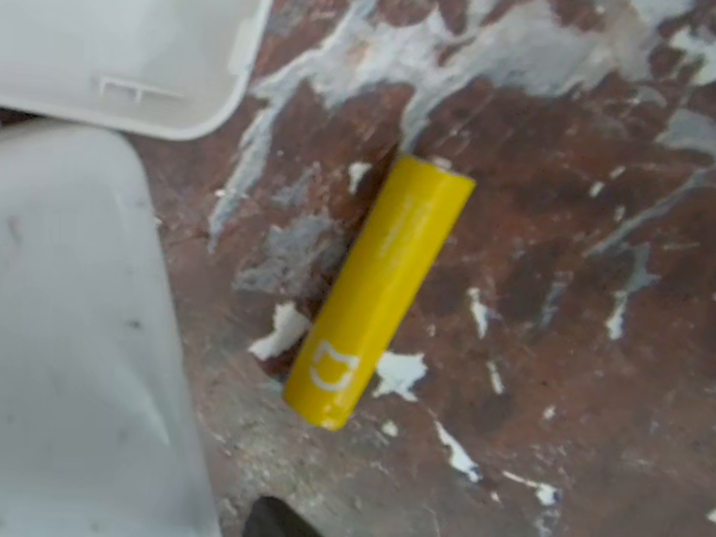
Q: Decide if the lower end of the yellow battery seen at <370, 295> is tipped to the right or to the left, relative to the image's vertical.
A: left
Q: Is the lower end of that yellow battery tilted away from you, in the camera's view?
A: yes
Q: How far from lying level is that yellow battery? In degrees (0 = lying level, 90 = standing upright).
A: 1°
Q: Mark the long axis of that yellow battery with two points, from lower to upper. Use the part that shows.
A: <304, 418> and <440, 166>
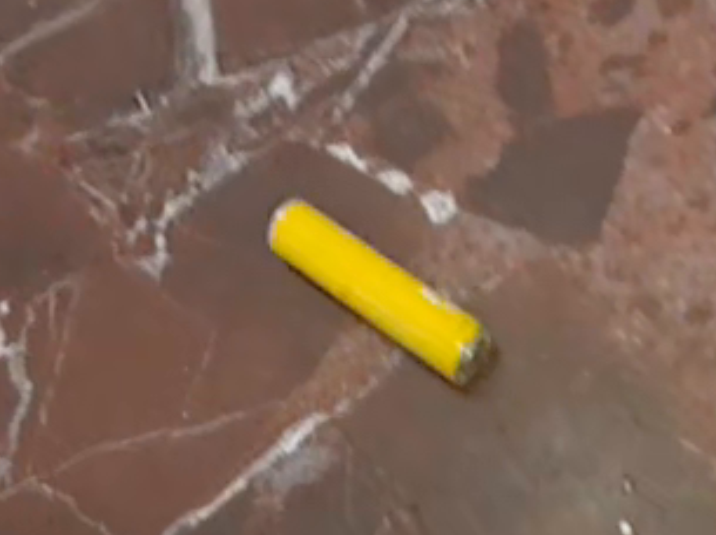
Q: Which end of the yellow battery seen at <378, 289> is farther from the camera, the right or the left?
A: left
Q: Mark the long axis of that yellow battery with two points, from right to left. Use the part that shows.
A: <486, 363> and <273, 217>
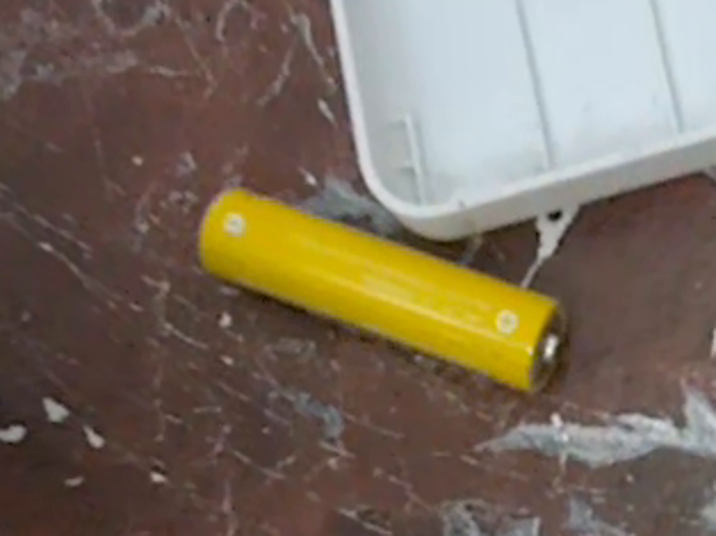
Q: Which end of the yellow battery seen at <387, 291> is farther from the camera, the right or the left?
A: left
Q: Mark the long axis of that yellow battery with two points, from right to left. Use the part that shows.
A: <563, 357> and <203, 221>
